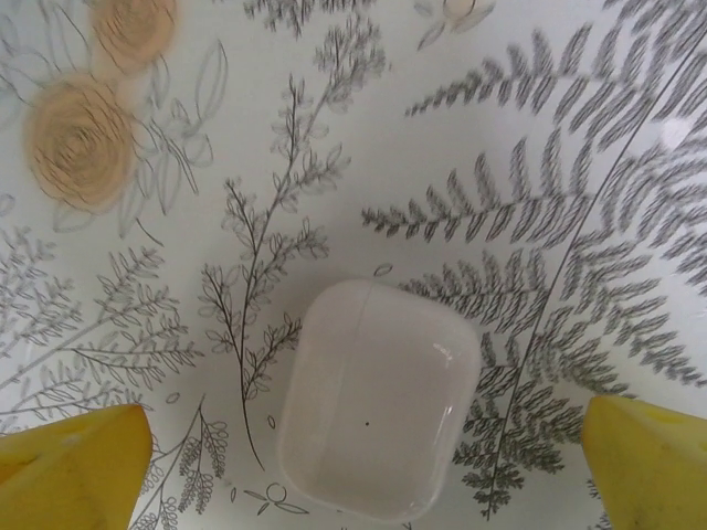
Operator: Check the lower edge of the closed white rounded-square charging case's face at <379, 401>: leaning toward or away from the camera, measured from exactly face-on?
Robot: Away.
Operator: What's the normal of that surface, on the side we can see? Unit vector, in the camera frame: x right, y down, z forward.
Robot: x=-0.23, y=0.14, z=-0.96
